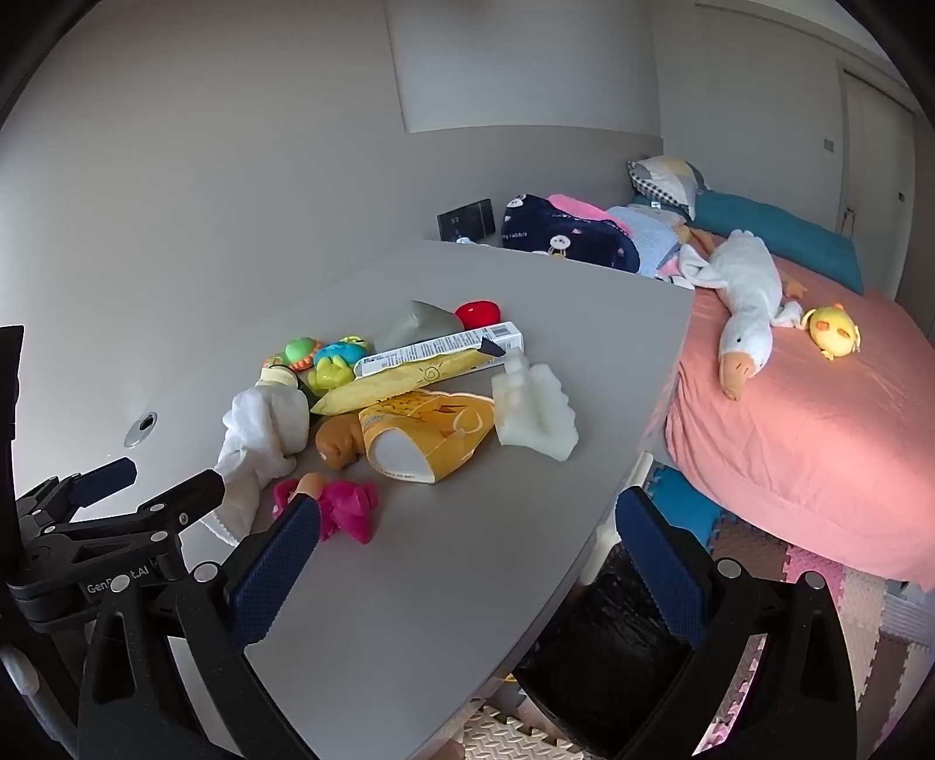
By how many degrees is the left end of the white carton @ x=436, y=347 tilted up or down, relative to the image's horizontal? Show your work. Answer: Ends: left x=353, y=369; right x=520, y=327
Result: 14 degrees down
